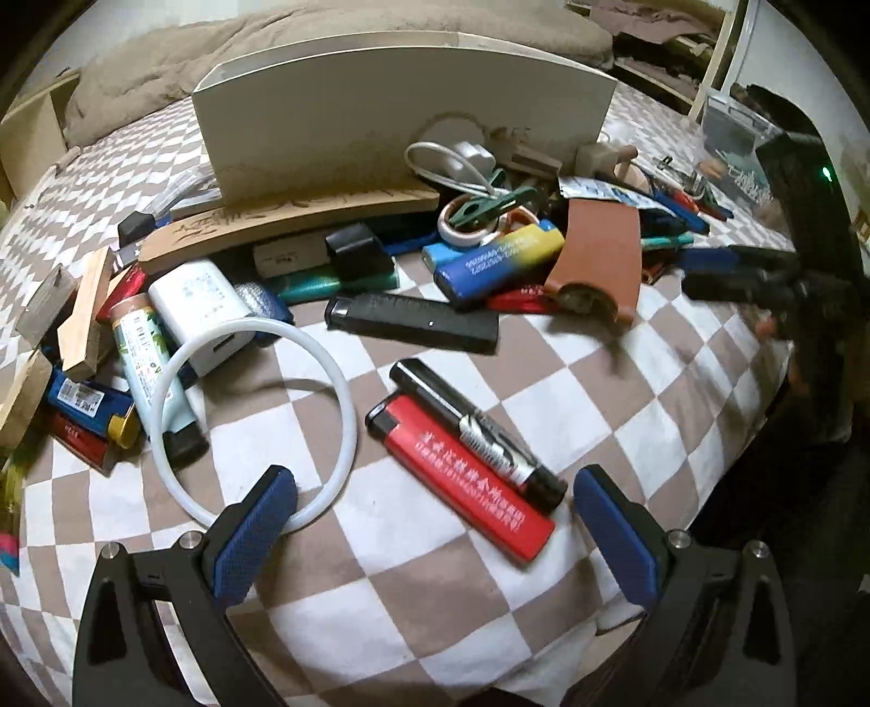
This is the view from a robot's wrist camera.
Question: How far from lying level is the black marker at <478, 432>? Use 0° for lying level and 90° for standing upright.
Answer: 5 degrees

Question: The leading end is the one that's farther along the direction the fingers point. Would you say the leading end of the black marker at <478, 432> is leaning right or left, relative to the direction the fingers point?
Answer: left

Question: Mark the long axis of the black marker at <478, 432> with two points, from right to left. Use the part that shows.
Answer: <559, 503> and <398, 360>

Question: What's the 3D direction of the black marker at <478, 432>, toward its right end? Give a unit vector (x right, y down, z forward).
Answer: (0.72, 0.60, -0.36)

